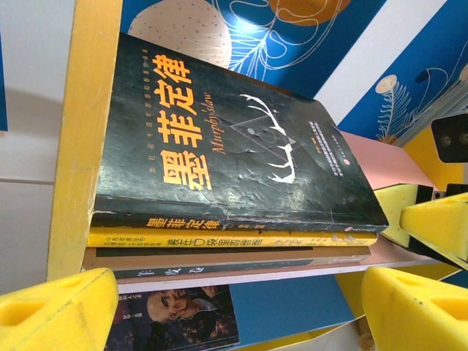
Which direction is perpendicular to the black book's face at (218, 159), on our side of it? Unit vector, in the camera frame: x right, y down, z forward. (0.46, -0.58, -0.67)
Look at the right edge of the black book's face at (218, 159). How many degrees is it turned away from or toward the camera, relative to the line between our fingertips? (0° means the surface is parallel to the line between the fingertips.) 28 deg away from the camera
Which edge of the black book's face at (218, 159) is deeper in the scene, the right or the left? the right edge
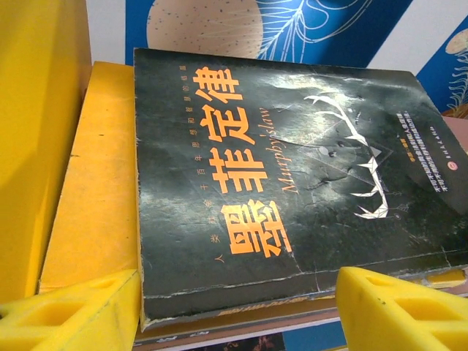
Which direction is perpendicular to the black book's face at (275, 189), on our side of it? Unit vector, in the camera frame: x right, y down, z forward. (0.25, -0.58, -0.77)
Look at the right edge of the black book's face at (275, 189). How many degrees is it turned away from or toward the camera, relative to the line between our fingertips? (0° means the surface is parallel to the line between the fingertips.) 16 deg away from the camera
